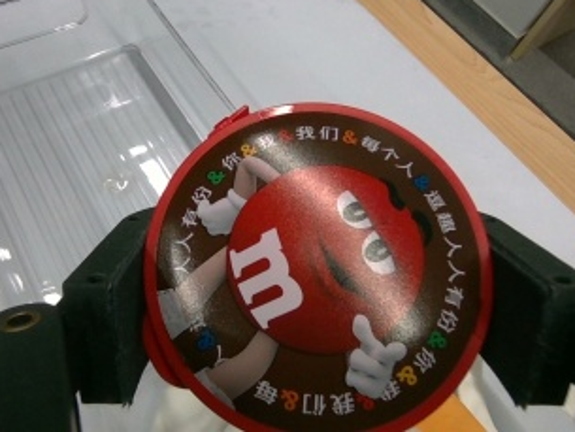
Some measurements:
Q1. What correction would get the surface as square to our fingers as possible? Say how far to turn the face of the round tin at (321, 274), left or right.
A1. turn it right by 1 degree

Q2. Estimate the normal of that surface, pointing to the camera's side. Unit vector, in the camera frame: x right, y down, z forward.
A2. (0.03, -0.20, -0.98)

